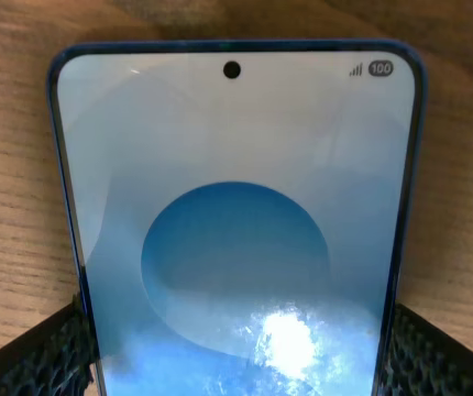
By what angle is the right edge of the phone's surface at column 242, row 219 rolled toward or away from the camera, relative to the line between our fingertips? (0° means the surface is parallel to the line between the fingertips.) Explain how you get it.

Normal (right, down, forward): [-0.03, 0.31, -0.95]
Line between the fingertips: [1.00, 0.01, -0.01]
Result: 1° toward

